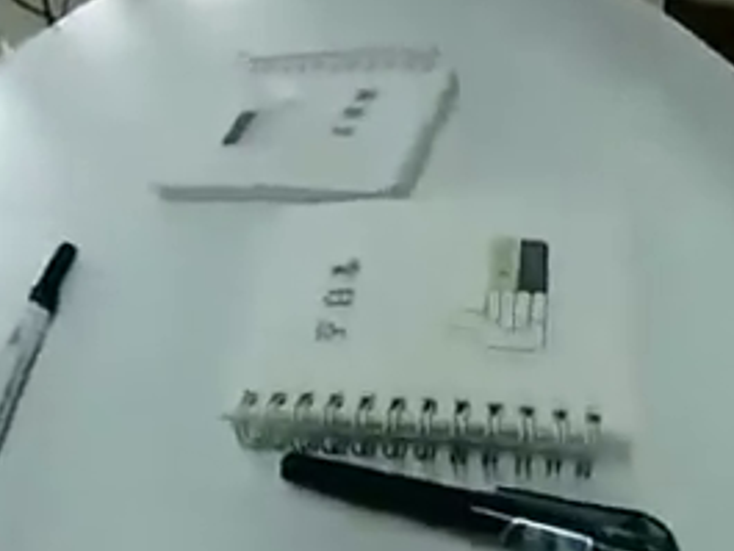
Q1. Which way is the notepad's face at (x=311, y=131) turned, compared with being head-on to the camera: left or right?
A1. Left.

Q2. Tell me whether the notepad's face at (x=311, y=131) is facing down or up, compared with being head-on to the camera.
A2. Up.

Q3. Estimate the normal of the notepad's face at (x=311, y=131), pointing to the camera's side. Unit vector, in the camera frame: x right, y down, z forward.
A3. (-0.23, -0.59, -0.78)

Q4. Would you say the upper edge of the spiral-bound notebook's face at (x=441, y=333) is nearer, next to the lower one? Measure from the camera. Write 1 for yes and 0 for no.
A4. 0

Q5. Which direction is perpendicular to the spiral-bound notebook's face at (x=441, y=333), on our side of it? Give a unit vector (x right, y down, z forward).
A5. (-0.22, -0.61, -0.76)

